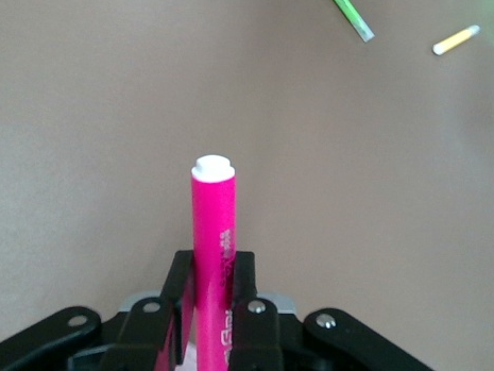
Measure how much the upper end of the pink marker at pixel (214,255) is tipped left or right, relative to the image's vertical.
0°.
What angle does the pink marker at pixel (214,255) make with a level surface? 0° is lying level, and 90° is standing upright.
35°.
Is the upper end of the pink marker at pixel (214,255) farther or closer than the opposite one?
Closer.
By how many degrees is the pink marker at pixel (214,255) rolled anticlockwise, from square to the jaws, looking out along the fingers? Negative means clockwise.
-2
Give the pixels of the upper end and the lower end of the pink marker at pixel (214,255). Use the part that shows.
(215,155) and (214,370)
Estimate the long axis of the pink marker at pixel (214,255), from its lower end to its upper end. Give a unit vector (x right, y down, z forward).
x=0.03, y=-0.92, z=-0.40
